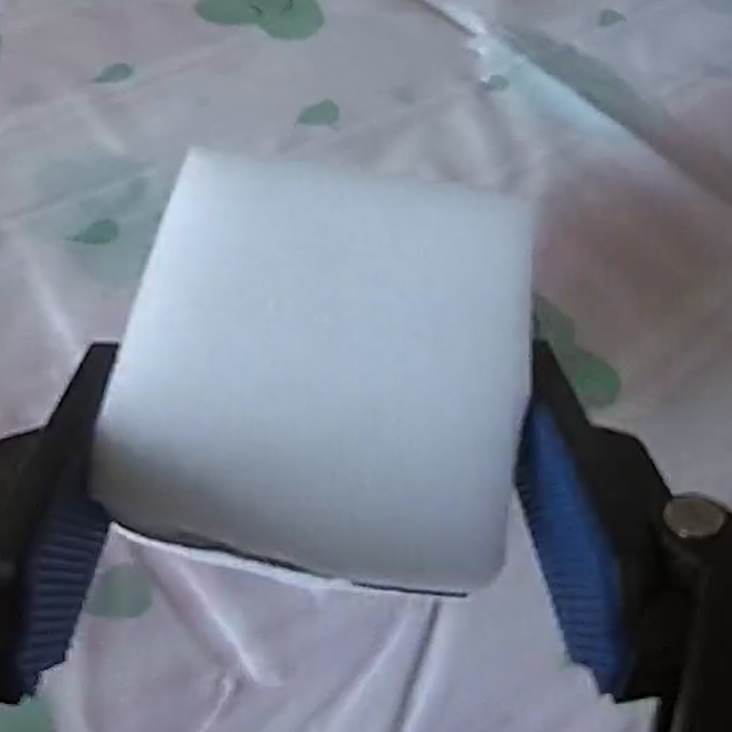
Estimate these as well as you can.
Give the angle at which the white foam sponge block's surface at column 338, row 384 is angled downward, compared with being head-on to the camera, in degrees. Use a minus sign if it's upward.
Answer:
-20
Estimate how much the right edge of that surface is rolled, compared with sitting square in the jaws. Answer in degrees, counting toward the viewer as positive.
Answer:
-2
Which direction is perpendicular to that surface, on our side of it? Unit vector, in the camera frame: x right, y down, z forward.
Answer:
(0.10, -0.37, -0.92)
